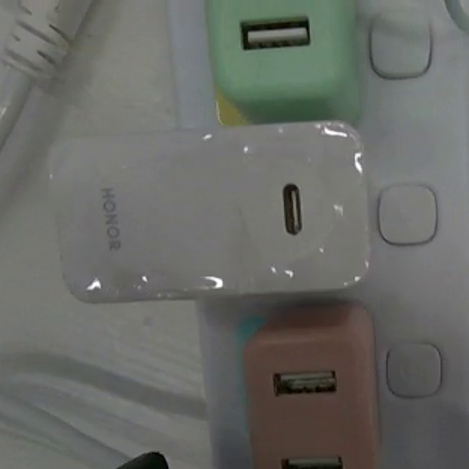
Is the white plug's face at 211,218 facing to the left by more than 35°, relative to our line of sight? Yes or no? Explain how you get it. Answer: Normal (right, down, forward): [-0.22, -0.03, -0.98]
Result: No.
